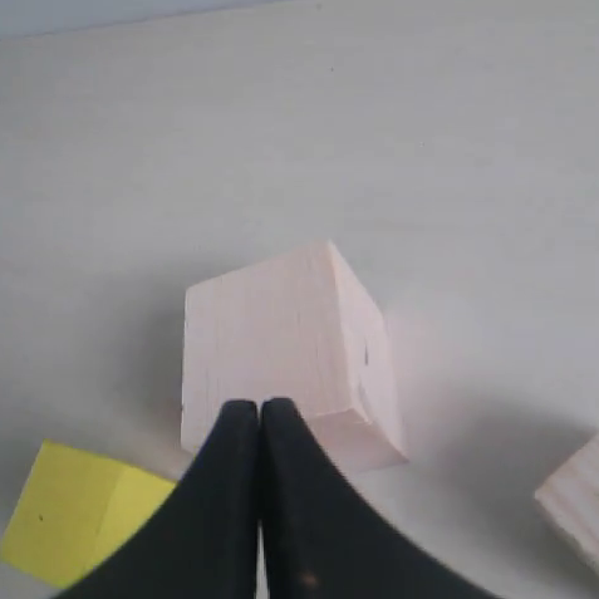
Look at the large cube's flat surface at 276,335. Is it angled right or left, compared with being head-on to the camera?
left
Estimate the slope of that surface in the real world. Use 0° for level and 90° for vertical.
2 degrees
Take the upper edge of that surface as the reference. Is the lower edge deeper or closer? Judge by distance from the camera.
closer
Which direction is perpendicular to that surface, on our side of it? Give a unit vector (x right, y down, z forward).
(-0.40, -0.46, -0.79)
